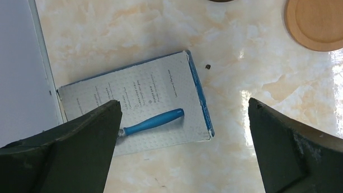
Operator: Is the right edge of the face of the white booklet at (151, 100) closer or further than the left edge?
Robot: closer
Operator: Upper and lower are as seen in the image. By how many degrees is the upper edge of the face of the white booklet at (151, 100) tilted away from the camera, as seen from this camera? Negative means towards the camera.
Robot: -16
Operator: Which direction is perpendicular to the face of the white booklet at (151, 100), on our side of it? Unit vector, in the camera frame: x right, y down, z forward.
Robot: x=-0.24, y=0.24, z=-0.94
